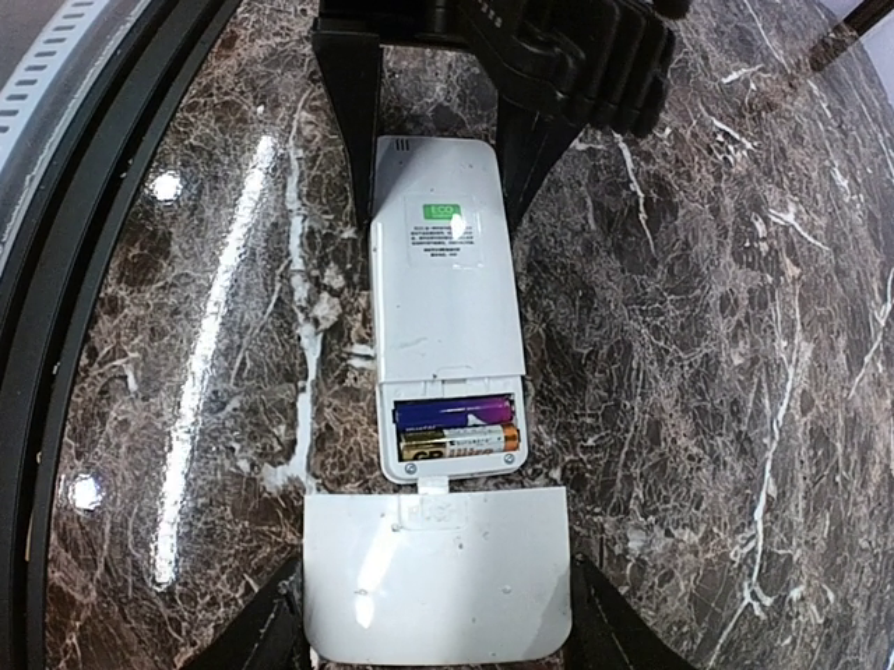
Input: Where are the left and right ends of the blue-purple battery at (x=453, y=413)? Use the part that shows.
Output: (x=394, y=418) and (x=513, y=408)
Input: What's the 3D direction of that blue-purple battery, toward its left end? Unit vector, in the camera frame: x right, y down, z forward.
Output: (-0.97, 0.05, -0.22)
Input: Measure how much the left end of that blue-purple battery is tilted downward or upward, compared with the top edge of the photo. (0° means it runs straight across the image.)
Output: 5° downward
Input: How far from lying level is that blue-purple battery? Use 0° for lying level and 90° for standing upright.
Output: 1°
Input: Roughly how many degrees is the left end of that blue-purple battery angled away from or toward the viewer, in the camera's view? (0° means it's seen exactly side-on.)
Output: 13° toward the viewer
